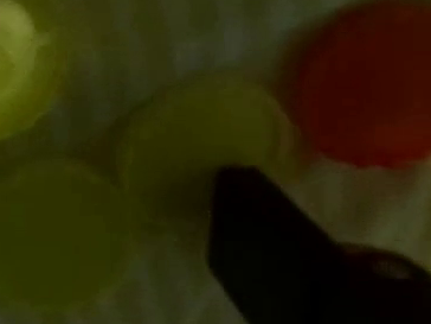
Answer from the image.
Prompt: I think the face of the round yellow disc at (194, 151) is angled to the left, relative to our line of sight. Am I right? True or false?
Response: False.

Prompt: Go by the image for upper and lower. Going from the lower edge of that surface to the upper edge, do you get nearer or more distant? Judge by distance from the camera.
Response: Nearer.

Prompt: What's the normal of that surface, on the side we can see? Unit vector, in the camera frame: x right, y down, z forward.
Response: (0.27, 0.46, -0.84)

